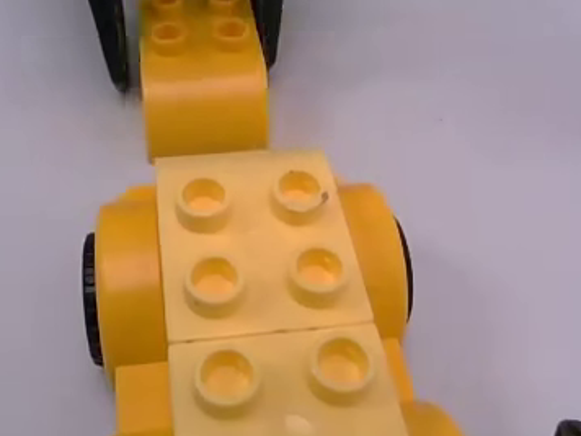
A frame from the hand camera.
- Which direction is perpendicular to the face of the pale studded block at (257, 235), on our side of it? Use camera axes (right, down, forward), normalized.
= [0.10, -0.59, -0.80]
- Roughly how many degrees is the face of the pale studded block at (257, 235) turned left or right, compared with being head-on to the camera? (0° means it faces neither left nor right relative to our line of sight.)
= 4 degrees right.
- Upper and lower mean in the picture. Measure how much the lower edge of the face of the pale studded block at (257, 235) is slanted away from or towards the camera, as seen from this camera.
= 34 degrees towards the camera.
